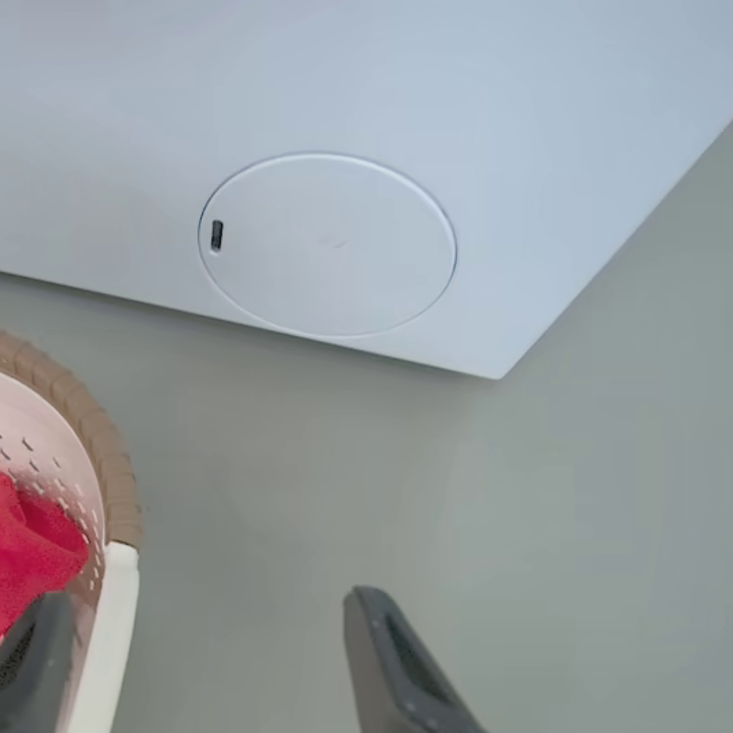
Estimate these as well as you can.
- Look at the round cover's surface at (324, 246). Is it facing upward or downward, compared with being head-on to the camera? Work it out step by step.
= Normal (right, down, forward): [-0.13, 0.83, -0.54]
Result: down
